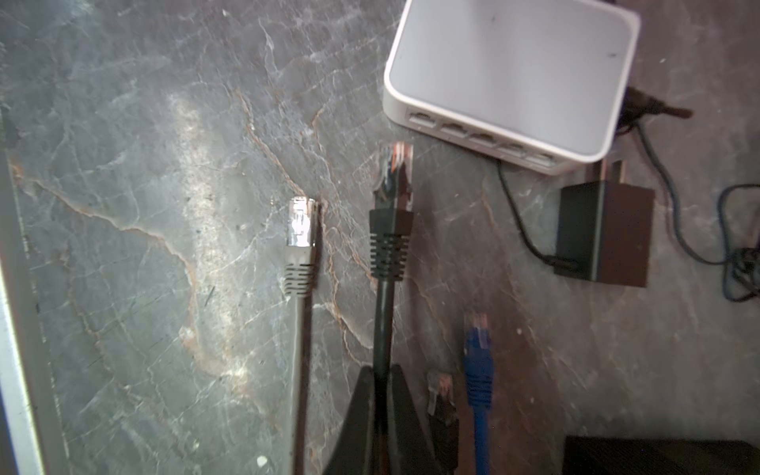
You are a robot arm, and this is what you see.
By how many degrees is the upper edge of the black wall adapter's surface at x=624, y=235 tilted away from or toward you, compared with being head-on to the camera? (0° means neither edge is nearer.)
0 degrees
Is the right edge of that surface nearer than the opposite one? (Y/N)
N
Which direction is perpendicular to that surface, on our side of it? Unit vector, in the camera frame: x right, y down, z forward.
(0.15, 0.01, -0.99)
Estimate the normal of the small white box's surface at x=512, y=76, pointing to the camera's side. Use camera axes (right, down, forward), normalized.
(0.03, -0.04, -1.00)
